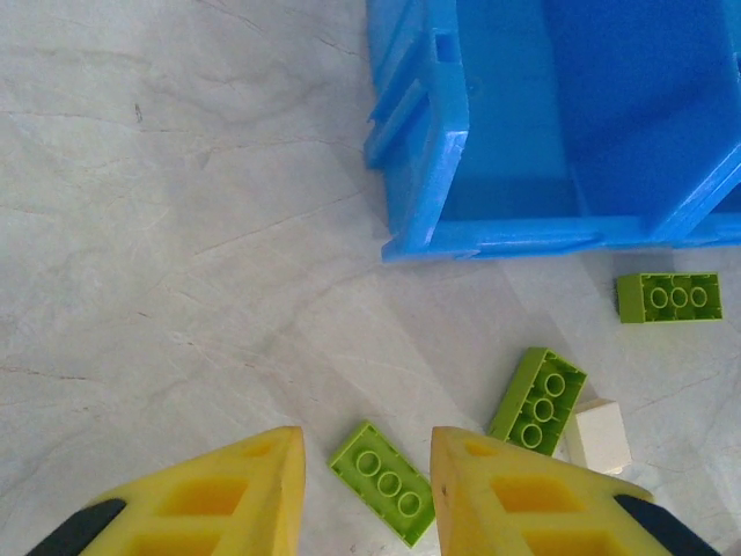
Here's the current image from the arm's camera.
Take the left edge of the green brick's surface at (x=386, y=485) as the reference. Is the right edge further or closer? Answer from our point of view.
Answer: further
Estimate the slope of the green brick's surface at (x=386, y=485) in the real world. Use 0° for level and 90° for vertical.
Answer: 2 degrees
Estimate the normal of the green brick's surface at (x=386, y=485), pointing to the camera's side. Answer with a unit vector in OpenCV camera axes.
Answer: x=0.25, y=-0.16, z=-0.95
